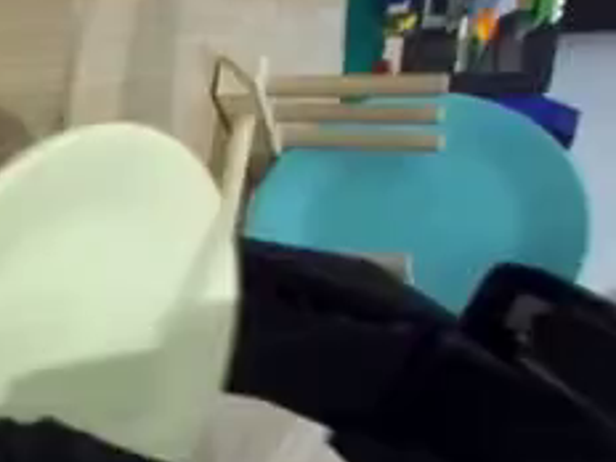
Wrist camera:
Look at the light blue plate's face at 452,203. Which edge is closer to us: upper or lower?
lower
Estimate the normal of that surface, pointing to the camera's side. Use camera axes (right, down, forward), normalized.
x=-0.02, y=-0.17, z=-0.99
